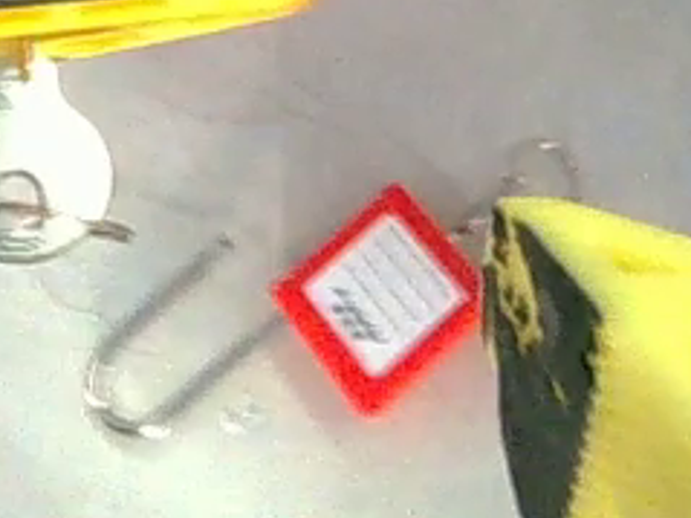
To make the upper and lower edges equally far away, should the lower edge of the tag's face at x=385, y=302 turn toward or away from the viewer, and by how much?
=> turn it away from the viewer by 4 degrees
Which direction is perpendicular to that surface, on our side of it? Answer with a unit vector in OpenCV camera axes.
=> [-0.15, -0.09, -0.98]
